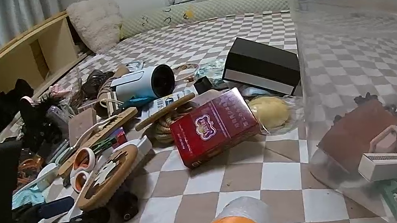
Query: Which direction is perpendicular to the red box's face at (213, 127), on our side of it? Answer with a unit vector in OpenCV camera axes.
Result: [-0.37, -0.47, -0.80]
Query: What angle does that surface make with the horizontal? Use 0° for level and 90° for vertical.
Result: 30 degrees
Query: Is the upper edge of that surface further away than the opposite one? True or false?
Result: True
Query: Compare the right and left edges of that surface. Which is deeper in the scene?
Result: Left
